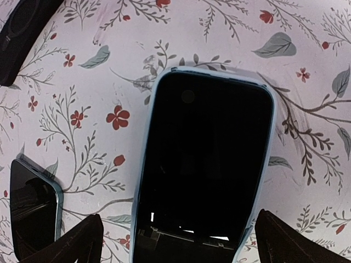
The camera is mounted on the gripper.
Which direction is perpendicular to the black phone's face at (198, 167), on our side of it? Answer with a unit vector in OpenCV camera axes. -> (-0.13, 0.05, -0.99)
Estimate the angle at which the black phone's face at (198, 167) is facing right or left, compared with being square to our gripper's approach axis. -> Left by 7 degrees
